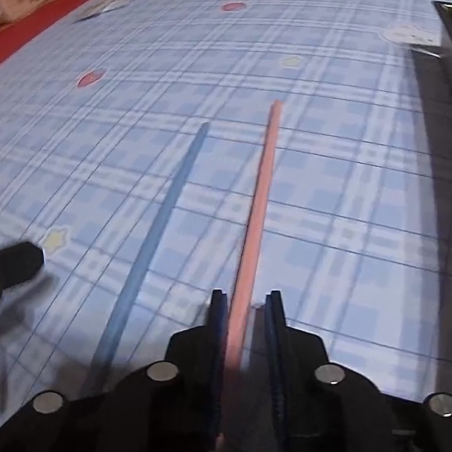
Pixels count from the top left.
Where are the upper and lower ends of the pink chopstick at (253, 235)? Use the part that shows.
(277, 100) and (228, 370)
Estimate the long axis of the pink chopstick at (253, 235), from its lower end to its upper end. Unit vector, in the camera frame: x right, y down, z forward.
x=0.19, y=-0.80, z=0.57
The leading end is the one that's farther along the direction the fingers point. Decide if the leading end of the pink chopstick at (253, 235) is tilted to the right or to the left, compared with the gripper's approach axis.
To the right.
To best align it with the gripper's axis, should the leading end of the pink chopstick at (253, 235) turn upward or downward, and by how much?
Turn it 36° downward.
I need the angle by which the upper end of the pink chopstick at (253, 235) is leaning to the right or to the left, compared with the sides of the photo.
10° to the right.
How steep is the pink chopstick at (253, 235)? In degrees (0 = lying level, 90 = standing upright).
1°.
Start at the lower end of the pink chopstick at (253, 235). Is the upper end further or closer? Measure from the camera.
Further.
